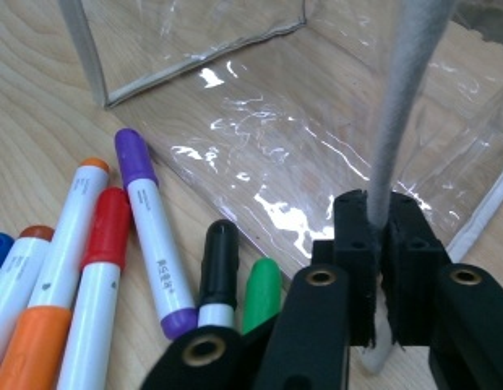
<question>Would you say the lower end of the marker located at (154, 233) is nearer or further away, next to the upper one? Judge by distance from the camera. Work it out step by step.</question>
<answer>Ends: lower (183, 335); upper (125, 128)
Axis, upper to lower (right, down, forward): x=0.34, y=0.72, z=-0.61
Result: Nearer.</answer>
